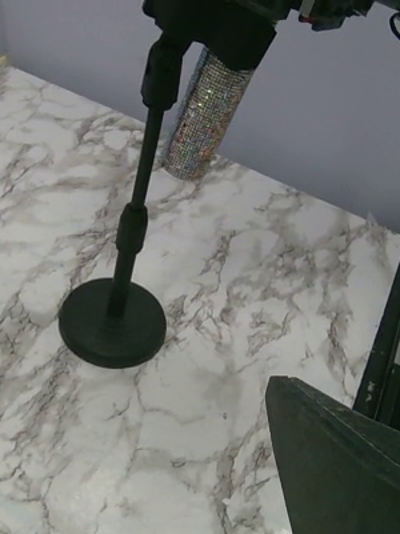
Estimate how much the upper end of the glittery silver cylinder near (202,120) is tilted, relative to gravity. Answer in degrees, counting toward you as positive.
-3
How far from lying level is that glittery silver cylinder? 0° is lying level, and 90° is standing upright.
80 degrees
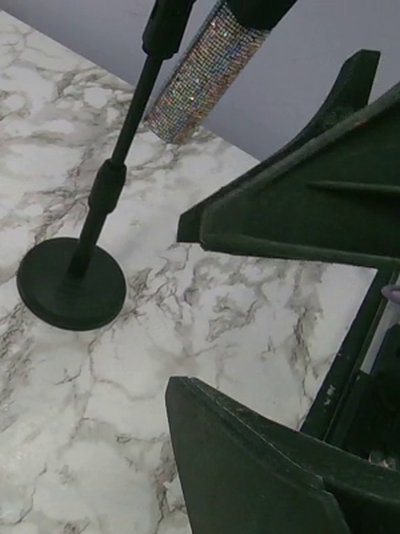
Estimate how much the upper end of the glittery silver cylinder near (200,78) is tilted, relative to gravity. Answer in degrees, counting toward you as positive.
-2
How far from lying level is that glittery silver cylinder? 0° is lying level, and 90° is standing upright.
79 degrees
